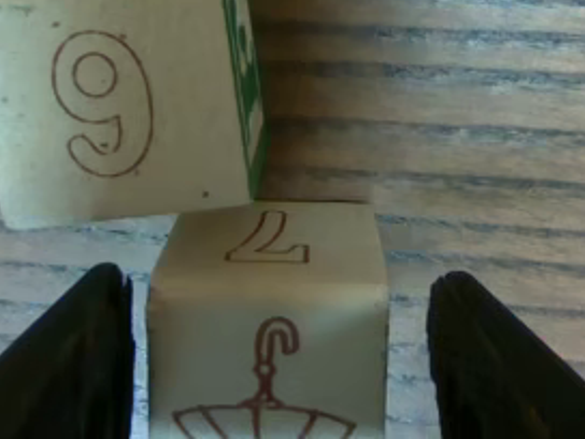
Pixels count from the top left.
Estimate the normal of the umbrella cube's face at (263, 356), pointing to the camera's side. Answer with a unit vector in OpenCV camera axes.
x=-0.01, y=0.30, z=-0.95

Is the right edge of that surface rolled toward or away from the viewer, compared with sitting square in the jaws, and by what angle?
0°

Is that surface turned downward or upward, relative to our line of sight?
down

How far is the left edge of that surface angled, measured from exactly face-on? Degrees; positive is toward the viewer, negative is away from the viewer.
-3

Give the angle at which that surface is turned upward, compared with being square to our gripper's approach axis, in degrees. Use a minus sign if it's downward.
21

